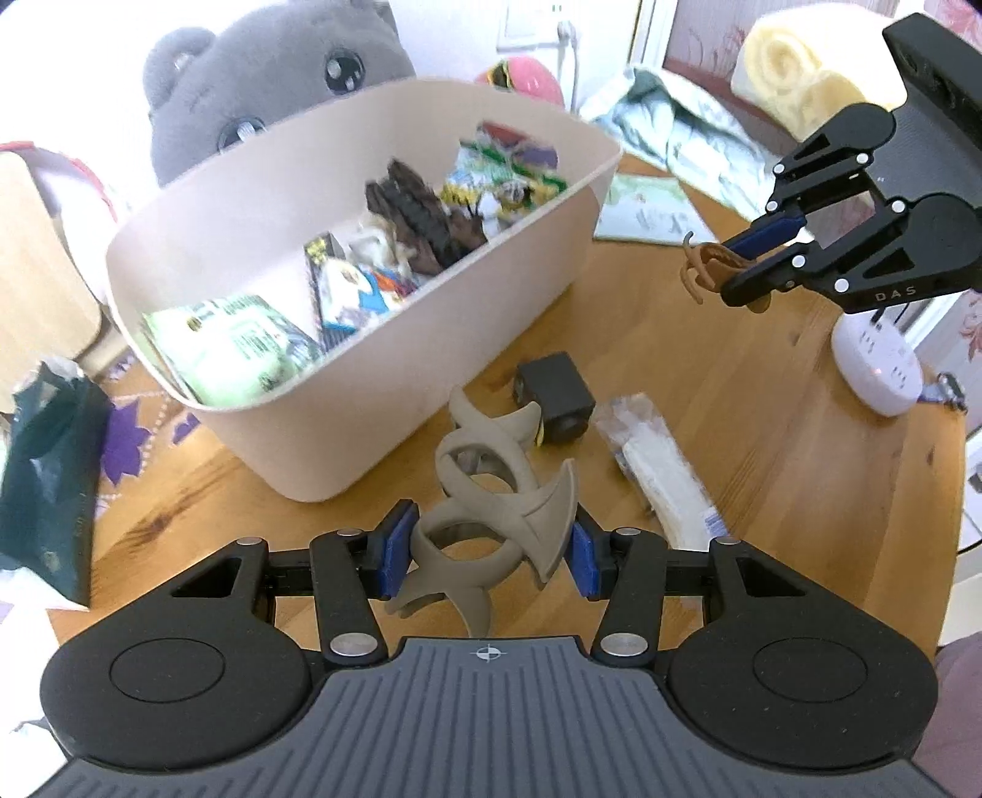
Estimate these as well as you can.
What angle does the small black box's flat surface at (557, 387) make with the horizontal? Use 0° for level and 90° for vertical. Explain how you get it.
Normal (right, down, forward): [0.06, -0.55, -0.83]
Up: [0.06, -0.55, -0.84]
Result: 1°.
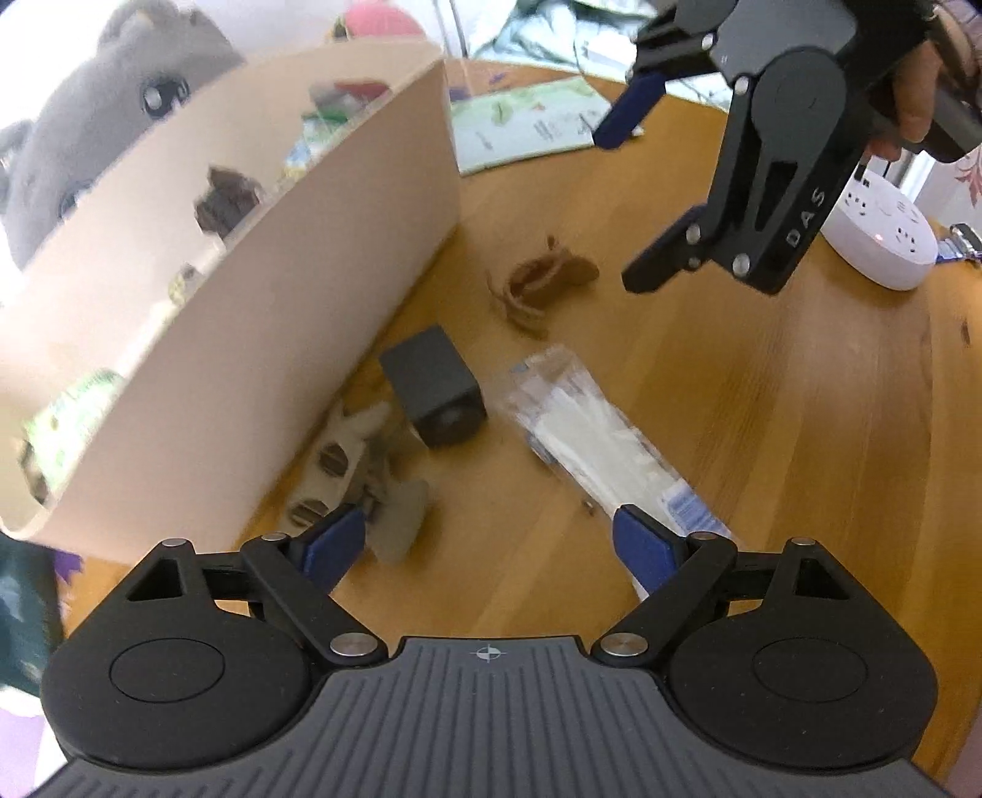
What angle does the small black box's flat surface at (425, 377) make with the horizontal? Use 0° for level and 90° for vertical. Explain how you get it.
Normal (right, down, forward): [-0.11, -0.47, -0.88]
Up: [-0.12, -0.45, -0.88]
Result: 1°.
